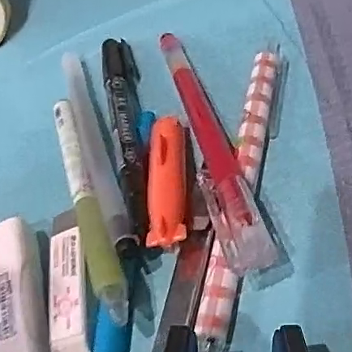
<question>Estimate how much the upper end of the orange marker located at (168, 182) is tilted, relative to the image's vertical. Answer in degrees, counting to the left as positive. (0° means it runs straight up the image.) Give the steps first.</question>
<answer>Ends: upper (170, 115); lower (168, 249)
Result: -1</answer>
